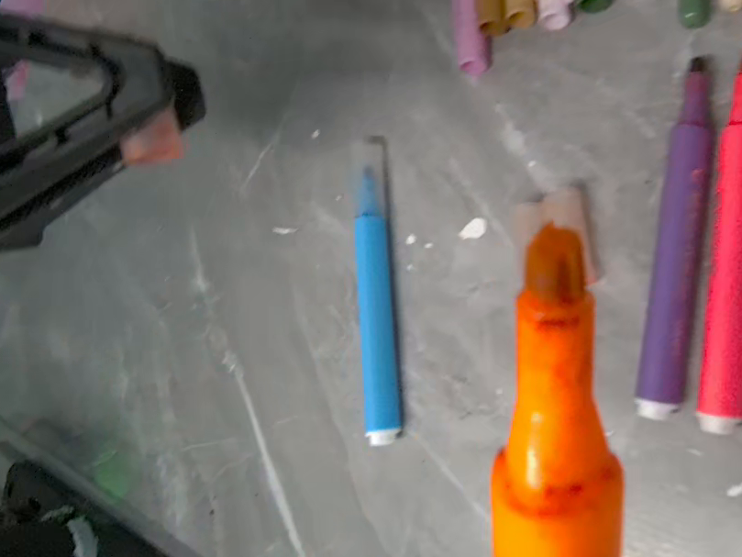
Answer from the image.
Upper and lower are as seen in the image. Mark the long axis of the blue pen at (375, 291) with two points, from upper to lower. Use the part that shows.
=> (367, 138) and (383, 445)
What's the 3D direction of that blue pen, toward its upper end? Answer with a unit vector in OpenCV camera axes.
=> [-0.05, -0.97, 0.25]
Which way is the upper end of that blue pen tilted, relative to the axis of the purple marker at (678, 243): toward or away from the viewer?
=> Away
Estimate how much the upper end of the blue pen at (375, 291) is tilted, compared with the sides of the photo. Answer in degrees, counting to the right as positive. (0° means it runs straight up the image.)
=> -3
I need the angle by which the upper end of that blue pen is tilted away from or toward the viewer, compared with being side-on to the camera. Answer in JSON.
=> {"direction": "away", "degrees": 14}
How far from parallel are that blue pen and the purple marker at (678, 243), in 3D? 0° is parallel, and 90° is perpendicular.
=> 17 deg
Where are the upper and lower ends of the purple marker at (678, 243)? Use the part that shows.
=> (701, 58) and (657, 420)
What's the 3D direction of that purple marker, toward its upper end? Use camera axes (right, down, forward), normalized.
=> [0.16, -0.99, 0.03]
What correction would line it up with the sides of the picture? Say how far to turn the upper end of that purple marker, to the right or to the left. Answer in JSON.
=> {"turn": "left", "degrees": 7}
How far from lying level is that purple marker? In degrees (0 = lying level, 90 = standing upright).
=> 0 deg
